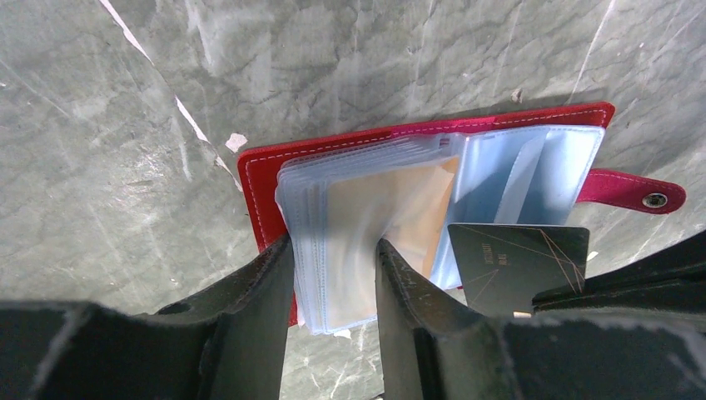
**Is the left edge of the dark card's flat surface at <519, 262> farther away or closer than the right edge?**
Farther away.

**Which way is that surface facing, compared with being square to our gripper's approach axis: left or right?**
Left.

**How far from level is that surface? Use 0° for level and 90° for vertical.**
42 deg.

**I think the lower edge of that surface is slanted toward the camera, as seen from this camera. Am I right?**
No.

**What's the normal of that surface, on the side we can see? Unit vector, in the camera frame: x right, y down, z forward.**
(-0.44, 0.60, -0.67)

